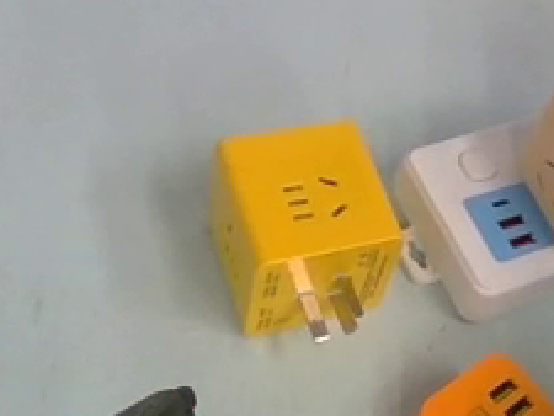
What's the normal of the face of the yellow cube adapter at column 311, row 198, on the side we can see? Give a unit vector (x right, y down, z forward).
[0.11, -0.55, -0.83]
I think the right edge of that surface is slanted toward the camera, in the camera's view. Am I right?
no
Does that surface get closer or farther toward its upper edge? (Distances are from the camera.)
farther
